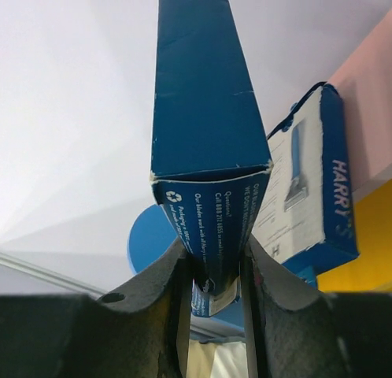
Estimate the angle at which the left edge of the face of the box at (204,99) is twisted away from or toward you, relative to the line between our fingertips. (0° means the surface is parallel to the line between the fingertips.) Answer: 1° away from me
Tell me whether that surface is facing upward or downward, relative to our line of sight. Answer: upward
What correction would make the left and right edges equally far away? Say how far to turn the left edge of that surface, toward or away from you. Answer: turn it 5° toward me
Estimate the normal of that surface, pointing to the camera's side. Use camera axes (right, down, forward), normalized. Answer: (-0.09, -0.55, -0.83)
